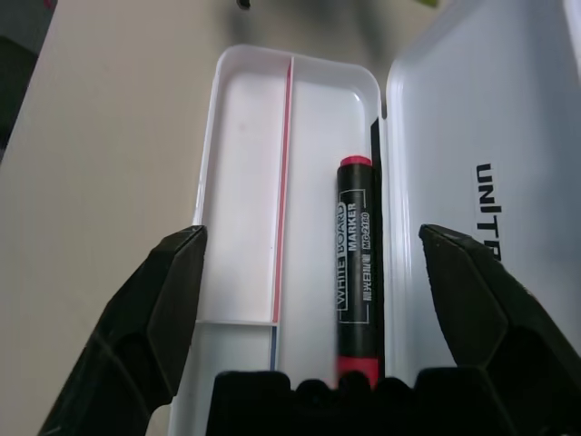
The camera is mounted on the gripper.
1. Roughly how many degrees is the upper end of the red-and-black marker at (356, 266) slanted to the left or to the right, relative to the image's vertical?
to the left by 1°
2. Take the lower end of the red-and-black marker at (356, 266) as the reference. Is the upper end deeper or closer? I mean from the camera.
deeper
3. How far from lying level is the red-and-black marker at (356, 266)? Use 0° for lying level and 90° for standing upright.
1°
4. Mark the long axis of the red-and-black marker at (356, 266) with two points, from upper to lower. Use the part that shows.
(355, 156) and (357, 384)
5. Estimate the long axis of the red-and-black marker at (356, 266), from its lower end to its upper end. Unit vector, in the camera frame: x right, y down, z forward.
(0.04, -0.96, 0.28)
